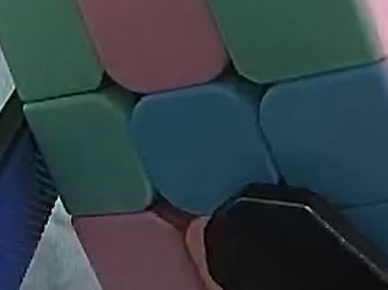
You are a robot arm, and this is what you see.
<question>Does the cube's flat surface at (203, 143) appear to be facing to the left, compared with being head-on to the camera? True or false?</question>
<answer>True</answer>
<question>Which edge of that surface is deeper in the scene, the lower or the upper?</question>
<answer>The lower edge</answer>
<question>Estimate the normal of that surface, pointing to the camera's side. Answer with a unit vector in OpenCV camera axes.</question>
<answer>x=-0.36, y=0.49, z=-0.79</answer>
